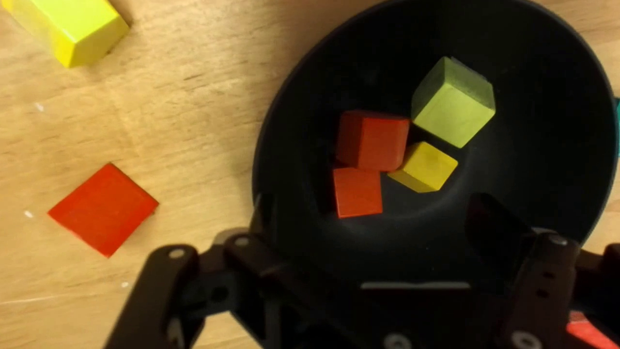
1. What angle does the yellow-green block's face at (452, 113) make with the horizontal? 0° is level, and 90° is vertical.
20 degrees
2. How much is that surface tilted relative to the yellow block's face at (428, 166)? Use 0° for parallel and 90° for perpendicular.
28 degrees
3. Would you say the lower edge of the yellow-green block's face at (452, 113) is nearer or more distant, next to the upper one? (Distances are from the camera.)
more distant
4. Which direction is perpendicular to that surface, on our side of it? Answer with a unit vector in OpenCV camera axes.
(-0.18, 0.54, -0.82)
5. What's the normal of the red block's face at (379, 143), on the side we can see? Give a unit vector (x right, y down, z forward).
(0.08, 0.38, -0.92)
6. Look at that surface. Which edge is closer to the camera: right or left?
left
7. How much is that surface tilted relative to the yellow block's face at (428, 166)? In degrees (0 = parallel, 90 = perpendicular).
11 degrees
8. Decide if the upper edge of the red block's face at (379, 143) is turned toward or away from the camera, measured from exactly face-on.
toward
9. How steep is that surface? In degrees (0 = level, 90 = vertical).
5 degrees
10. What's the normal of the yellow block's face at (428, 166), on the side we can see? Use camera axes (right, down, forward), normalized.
(0.12, 0.20, -0.97)
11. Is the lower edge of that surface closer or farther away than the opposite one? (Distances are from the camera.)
farther away
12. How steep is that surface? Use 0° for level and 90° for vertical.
8 degrees
